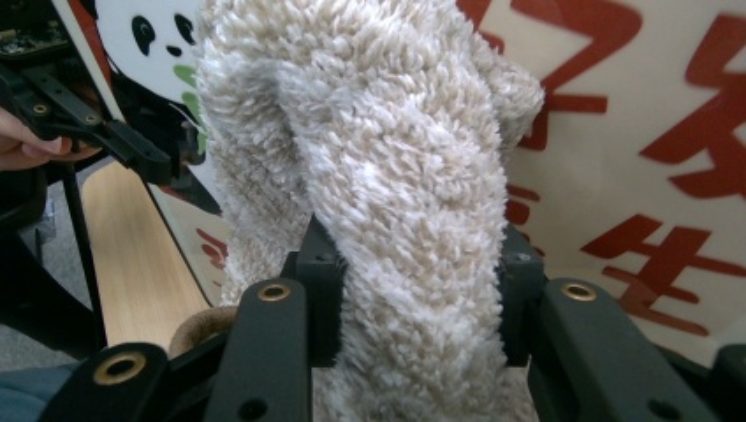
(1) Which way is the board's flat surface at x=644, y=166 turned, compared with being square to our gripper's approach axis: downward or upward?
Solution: down
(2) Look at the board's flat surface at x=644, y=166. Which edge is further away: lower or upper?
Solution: lower
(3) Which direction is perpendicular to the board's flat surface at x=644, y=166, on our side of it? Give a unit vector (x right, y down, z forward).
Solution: x=-0.46, y=0.62, z=-0.64
